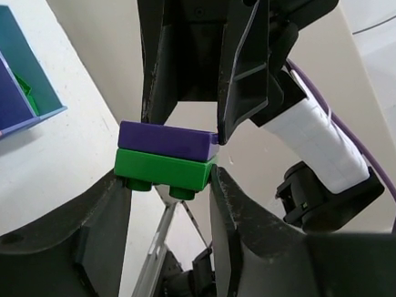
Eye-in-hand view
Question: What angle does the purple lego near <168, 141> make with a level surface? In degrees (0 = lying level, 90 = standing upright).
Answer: 57 deg

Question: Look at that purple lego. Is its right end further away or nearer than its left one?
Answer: Nearer

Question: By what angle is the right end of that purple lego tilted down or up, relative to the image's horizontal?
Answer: 9 deg down

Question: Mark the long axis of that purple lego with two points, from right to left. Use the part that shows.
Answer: <218, 149> and <119, 134>

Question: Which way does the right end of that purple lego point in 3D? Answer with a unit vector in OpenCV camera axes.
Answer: (0.98, 0.15, -0.13)

